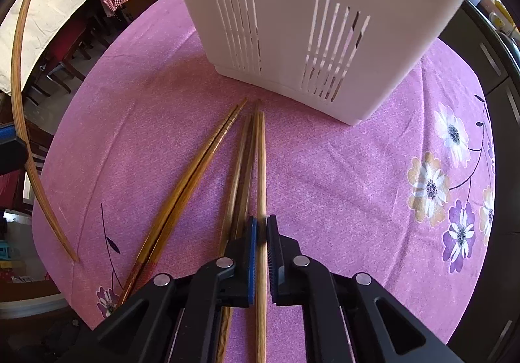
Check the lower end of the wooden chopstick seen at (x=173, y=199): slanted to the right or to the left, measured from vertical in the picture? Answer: Left.
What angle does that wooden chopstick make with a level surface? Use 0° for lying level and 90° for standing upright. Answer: 1 degree.
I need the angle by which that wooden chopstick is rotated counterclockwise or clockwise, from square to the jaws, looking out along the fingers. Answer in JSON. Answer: {"direction": "CW", "degrees": 34}
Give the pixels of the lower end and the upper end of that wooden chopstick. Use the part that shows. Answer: (x=120, y=308) and (x=243, y=96)
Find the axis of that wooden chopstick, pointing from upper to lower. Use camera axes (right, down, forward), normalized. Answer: [-0.52, 0.85, -0.14]
